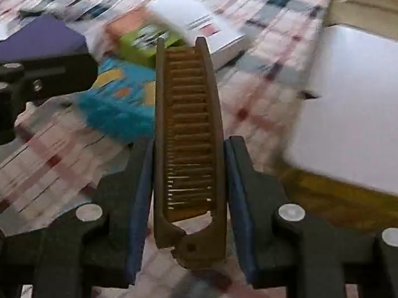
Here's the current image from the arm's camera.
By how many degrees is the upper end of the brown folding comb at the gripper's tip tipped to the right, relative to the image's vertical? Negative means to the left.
-1
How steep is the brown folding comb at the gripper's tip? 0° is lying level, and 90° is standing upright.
11°.
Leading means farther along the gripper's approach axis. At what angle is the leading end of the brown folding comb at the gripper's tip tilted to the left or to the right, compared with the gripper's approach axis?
To the left by 1°.
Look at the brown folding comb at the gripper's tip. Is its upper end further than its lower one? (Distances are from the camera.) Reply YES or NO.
YES
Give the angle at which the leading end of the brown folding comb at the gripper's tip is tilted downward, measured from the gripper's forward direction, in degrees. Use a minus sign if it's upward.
-33
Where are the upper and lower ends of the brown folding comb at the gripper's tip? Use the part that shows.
(x=187, y=38) and (x=190, y=269)
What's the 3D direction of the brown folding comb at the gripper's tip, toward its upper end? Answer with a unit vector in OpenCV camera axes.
(-0.03, -0.89, 0.45)
